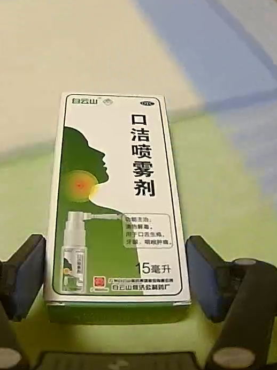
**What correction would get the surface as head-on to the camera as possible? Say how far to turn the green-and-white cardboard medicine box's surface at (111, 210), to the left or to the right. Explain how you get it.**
Normal (right, down, forward): [0.14, -0.58, -0.80]
Result: turn it 6 deg left

